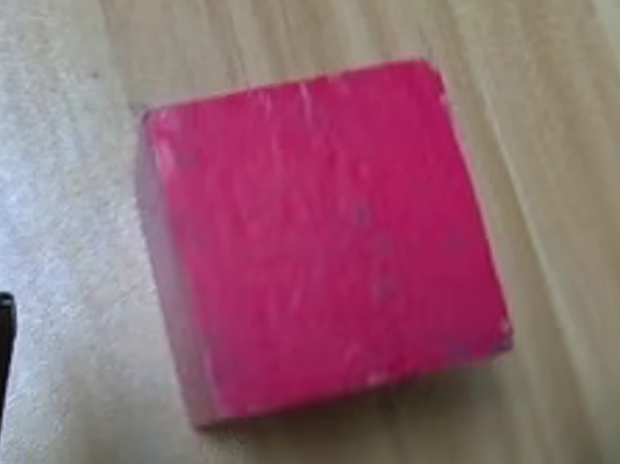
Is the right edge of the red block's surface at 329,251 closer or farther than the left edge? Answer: farther
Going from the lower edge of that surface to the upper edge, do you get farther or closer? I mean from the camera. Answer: farther
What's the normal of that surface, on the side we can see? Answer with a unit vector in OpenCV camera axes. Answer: x=0.18, y=-0.21, z=-0.96
